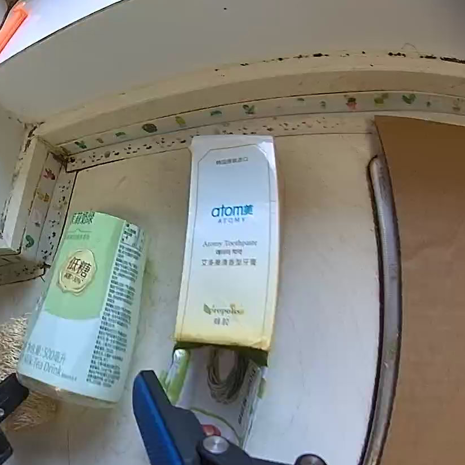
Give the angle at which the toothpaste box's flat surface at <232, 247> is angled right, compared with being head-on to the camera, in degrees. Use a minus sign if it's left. -17
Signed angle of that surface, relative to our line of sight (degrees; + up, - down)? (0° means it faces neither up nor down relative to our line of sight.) 22
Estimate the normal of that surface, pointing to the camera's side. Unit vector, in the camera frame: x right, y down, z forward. x=-0.28, y=-0.39, z=-0.88
